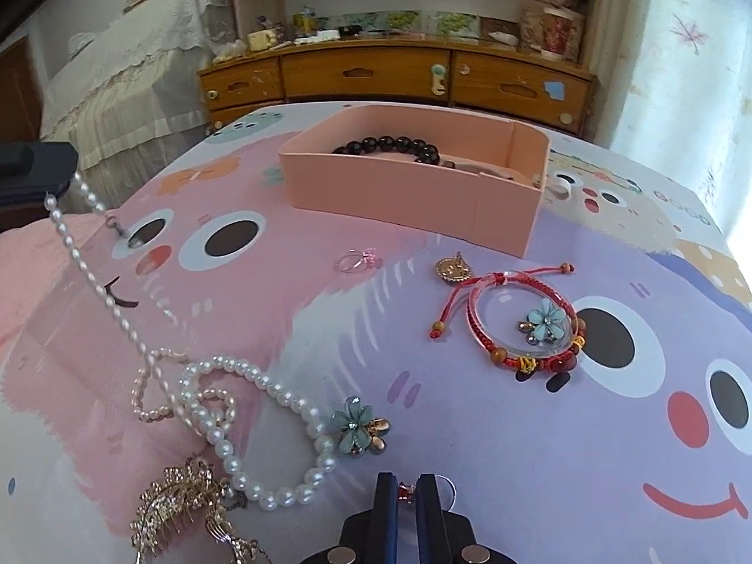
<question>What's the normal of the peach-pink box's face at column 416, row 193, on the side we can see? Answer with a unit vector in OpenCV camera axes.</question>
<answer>[-0.42, 0.65, -0.64]</answer>
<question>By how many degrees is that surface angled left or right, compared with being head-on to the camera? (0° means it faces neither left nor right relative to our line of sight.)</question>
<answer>23 degrees left</answer>
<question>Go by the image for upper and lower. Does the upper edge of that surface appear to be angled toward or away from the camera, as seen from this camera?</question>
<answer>Toward the camera</answer>
